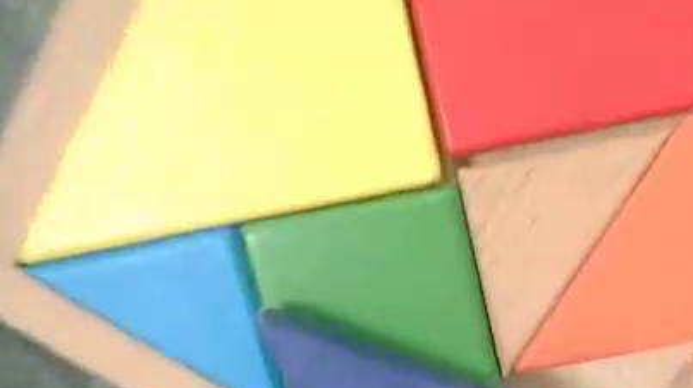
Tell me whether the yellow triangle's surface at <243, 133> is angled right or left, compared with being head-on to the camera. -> left
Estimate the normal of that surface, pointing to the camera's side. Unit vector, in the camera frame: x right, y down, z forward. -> [-0.22, 0.05, -0.97]
